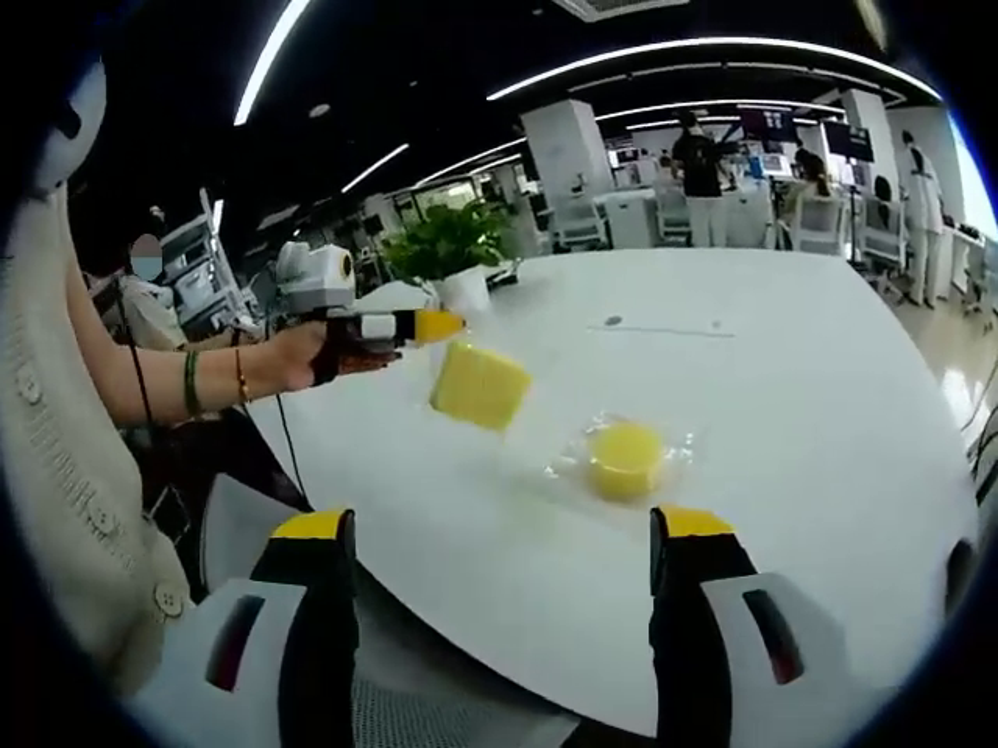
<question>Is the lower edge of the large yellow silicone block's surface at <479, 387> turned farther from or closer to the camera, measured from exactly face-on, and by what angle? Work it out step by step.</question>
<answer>Normal (right, down, forward): x=0.11, y=0.09, z=-0.99
Result: farther from the camera by 8°</answer>
